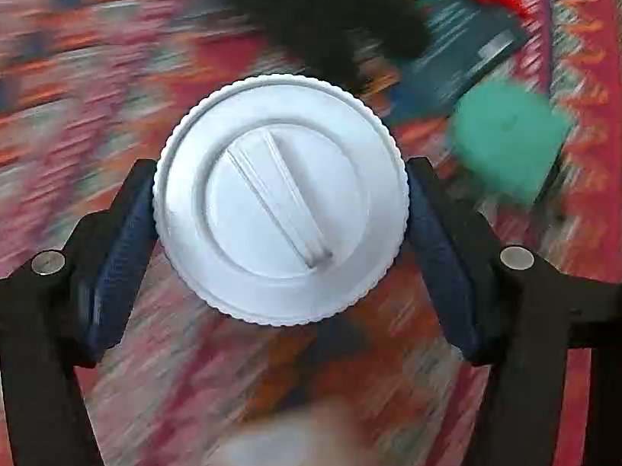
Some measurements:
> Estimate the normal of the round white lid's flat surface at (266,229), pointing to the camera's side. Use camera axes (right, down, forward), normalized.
[0.02, 0.06, -1.00]
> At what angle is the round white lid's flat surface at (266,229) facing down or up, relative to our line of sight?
3° down
